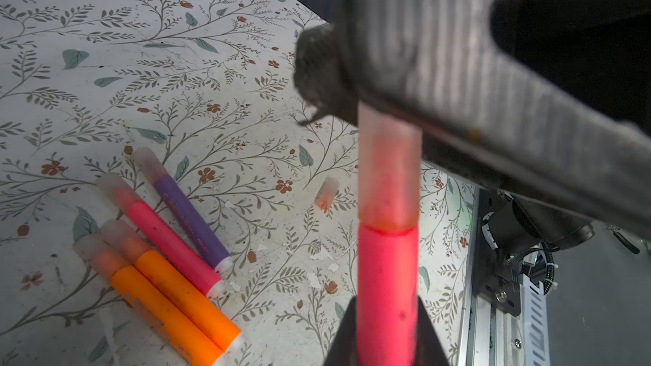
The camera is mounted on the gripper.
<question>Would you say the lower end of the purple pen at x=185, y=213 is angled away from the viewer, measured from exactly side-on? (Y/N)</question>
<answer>N</answer>
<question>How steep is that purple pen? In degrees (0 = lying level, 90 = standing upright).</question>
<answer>1°.</answer>
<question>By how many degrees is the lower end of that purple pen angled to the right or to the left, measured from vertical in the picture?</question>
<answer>Right by 37°.</answer>
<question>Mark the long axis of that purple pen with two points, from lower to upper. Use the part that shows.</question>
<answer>x=228, y=271 and x=137, y=148</answer>
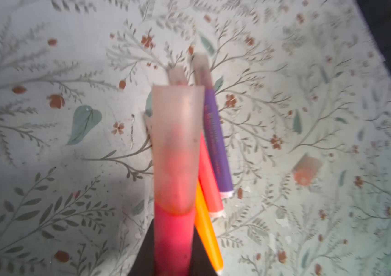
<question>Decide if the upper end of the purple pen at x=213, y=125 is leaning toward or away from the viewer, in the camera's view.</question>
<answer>Away.</answer>
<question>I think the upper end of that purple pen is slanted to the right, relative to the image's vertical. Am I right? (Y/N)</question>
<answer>N</answer>
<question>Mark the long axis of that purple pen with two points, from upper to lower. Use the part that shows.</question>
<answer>x=201, y=52 and x=225, y=197</answer>
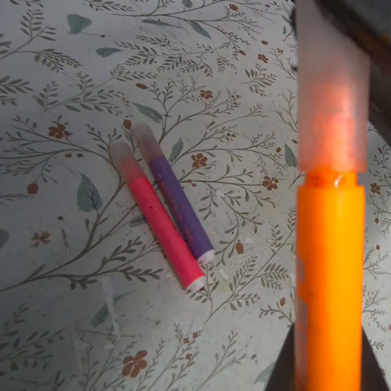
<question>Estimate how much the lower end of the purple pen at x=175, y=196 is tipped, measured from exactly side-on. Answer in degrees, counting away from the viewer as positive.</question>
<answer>-25</answer>
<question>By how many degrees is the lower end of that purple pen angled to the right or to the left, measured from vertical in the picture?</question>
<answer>Right by 27°.</answer>
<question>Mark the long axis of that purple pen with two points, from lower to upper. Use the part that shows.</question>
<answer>x=209, y=262 and x=137, y=123</answer>
